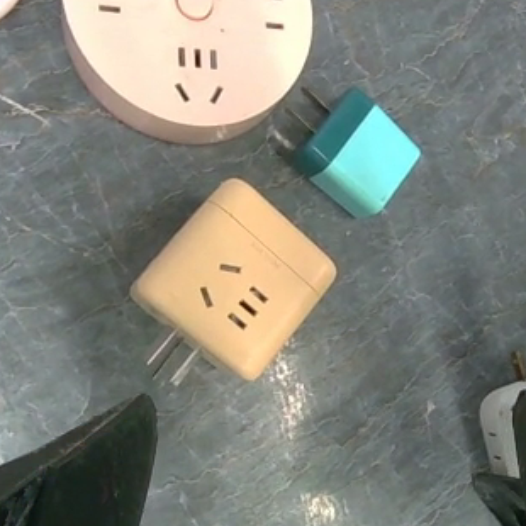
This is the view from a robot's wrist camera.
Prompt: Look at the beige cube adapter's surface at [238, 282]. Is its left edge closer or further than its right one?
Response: Closer.

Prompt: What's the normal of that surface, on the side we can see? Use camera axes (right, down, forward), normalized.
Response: (0.23, -0.09, -0.97)

